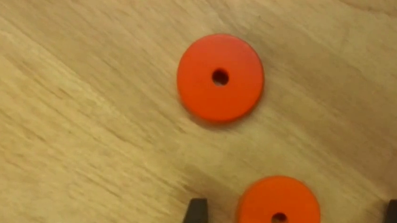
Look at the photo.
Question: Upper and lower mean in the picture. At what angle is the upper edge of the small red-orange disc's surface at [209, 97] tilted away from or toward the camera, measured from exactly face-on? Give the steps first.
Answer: Normal (right, down, forward): x=-0.06, y=-0.09, z=-0.99
Result: 7 degrees away

